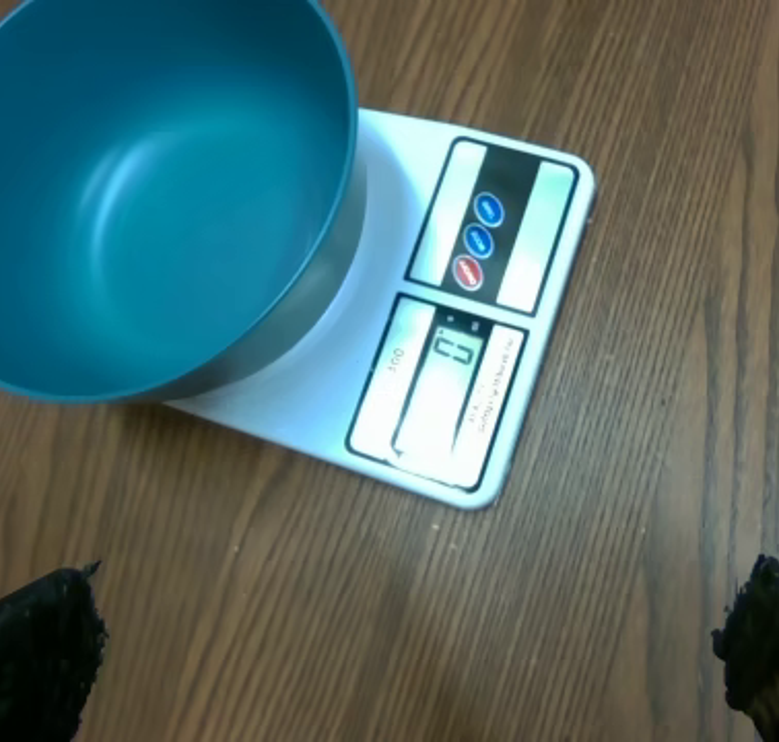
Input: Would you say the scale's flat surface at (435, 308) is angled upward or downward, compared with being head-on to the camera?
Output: upward
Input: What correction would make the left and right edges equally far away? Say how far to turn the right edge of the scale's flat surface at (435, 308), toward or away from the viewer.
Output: turn it away from the viewer by 6 deg
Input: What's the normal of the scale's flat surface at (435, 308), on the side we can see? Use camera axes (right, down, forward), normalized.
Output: [-0.17, -0.21, -0.96]
